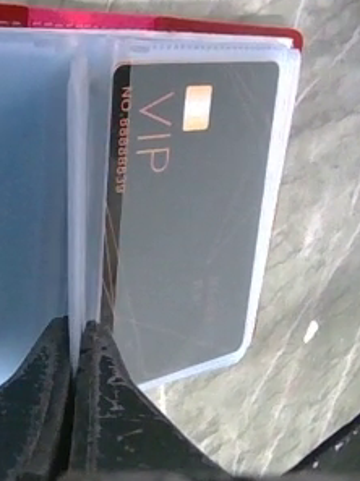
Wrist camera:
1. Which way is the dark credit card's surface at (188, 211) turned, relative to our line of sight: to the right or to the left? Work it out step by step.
Normal (right, down, forward): [0.45, 0.32, -0.83]
Result: to the right
